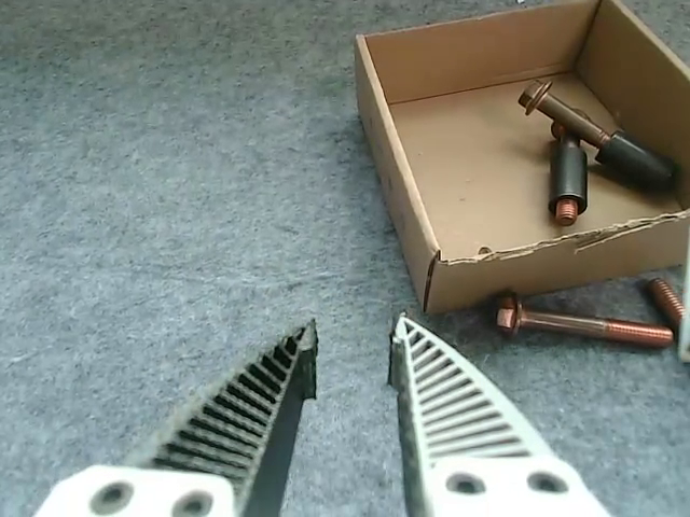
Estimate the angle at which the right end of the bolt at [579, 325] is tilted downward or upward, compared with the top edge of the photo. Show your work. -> Ends: right [673, 339]; left [497, 313]
Result: 8 degrees down
